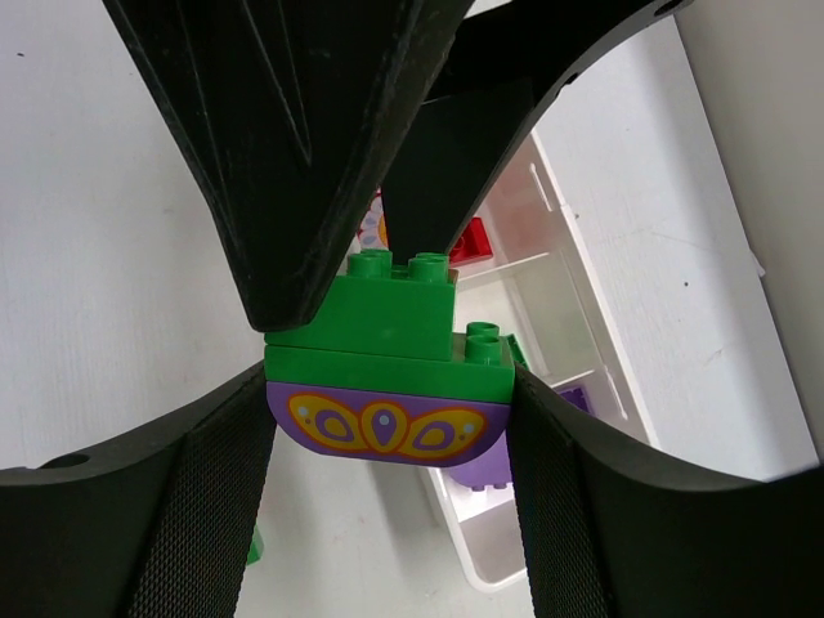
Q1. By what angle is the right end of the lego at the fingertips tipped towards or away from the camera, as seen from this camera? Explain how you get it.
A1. Ends: right (507, 444); left (263, 410)
Axis, left to right (right, down, forward): (0.99, 0.12, -0.08)
Result: towards the camera by 6°

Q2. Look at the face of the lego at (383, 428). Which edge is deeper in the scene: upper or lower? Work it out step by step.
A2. Normal (right, down, forward): (-0.11, 0.31, -0.95)
Result: the lower edge

